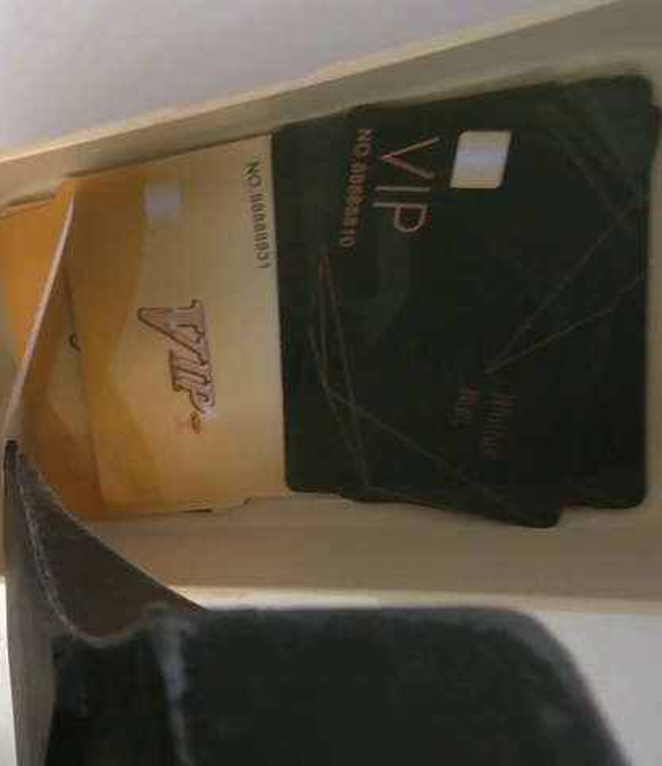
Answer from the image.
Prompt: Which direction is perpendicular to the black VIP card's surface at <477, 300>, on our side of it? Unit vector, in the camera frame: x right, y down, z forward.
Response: [0.05, 0.16, -0.99]

